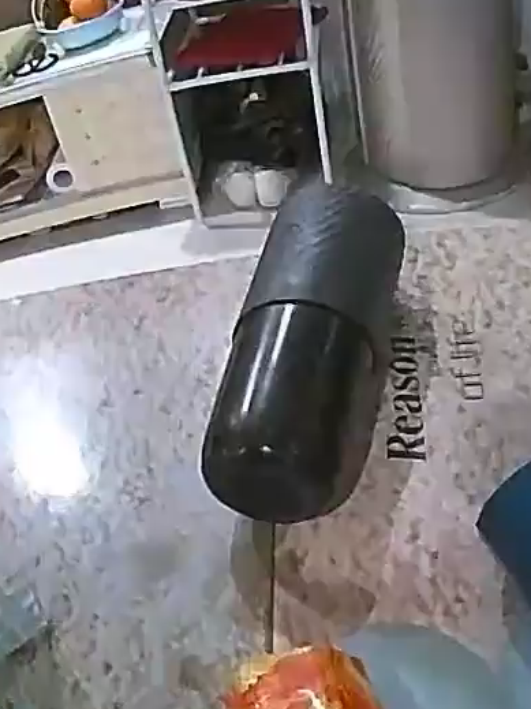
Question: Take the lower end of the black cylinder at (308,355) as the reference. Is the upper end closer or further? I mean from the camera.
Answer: Further

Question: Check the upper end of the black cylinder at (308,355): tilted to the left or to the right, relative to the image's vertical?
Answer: Right

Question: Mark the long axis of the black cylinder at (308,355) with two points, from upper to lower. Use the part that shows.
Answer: (352,190) and (270,522)

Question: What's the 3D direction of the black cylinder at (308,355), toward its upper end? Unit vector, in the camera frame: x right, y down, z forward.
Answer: x=0.22, y=-0.82, z=0.52

